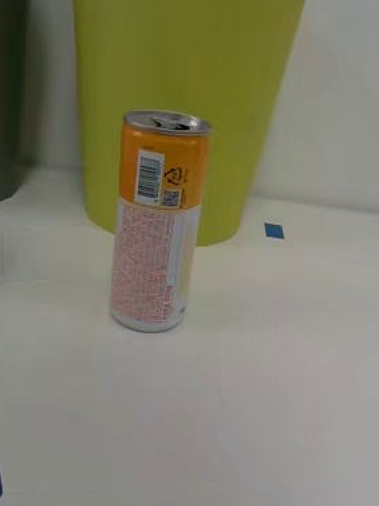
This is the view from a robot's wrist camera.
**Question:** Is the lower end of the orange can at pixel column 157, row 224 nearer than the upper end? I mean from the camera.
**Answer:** No.

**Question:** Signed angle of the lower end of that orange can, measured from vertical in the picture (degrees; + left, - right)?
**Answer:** 6

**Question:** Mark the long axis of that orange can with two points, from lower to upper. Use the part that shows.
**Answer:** column 145, row 331 and column 170, row 111

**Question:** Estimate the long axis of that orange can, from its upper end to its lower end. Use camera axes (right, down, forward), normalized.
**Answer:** (-0.14, 0.89, 0.44)

